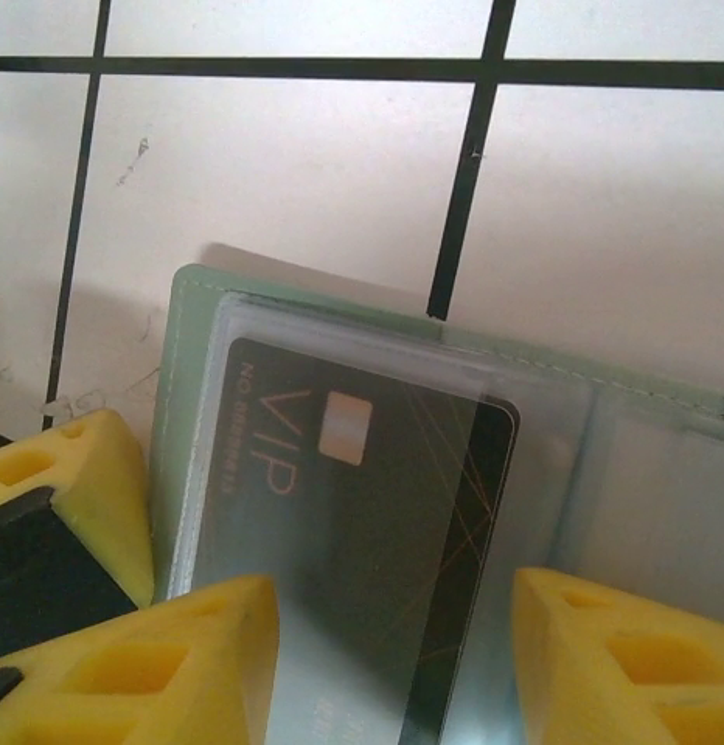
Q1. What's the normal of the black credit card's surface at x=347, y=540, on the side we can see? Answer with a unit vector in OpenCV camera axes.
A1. (-0.49, 0.03, -0.87)

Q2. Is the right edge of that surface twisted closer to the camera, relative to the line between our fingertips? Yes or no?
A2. yes

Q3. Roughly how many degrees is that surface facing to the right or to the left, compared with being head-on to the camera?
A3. 32 degrees left

